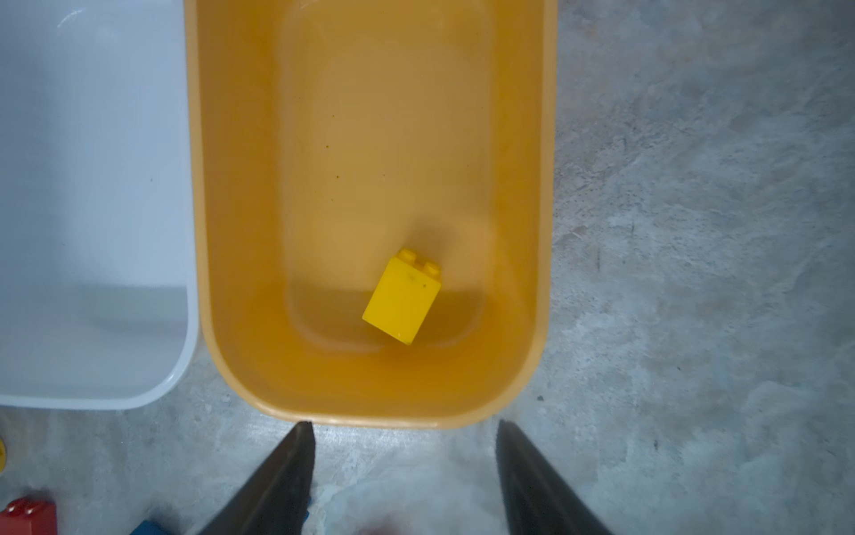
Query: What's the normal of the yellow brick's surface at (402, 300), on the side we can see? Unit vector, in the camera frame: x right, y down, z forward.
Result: x=-0.01, y=0.11, z=-0.99
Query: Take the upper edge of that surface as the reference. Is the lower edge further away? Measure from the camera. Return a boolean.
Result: true
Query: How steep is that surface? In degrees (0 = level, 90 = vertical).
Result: 2°
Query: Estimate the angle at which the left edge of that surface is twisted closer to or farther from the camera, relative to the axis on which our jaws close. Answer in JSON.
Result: {"direction": "farther", "degrees": 5}
